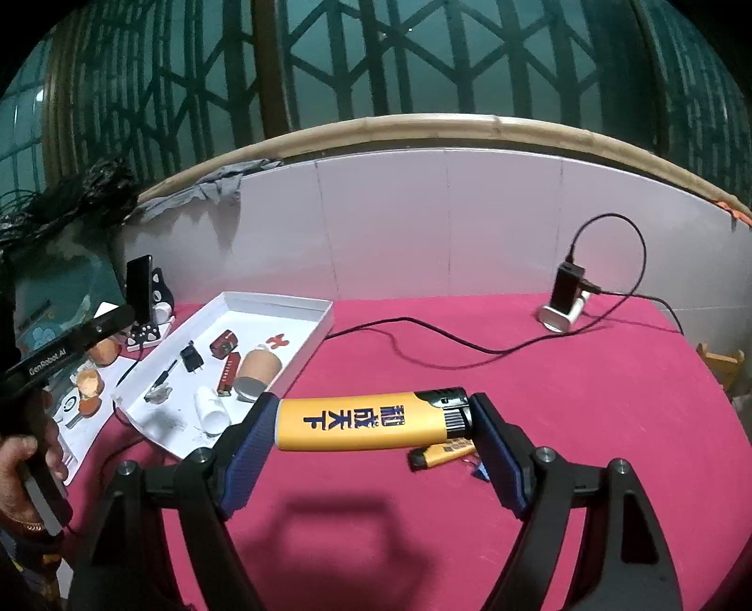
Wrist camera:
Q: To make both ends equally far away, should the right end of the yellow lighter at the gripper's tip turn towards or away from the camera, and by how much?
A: 0 degrees
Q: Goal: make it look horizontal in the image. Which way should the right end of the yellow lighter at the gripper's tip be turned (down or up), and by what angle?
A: turn it down by 4 degrees
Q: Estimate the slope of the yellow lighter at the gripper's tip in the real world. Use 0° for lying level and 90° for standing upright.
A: 4 degrees
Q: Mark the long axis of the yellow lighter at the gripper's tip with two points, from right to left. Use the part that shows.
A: (470, 412) and (274, 427)
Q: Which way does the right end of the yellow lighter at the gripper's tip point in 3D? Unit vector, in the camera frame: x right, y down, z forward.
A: [1.00, -0.07, 0.04]
